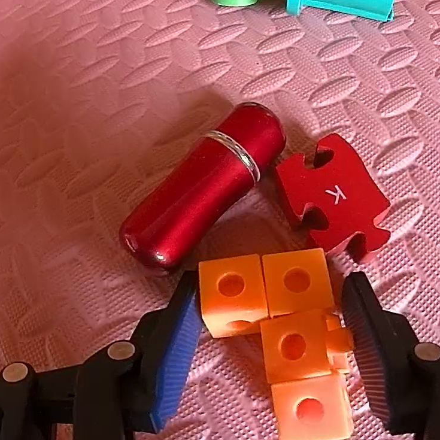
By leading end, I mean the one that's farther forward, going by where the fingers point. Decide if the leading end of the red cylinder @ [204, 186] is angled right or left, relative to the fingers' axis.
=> right
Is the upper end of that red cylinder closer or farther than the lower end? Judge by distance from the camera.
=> farther
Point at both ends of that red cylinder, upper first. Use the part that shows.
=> [274, 114] and [136, 260]
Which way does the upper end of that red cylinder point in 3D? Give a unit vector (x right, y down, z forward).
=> [0.66, -0.73, 0.20]
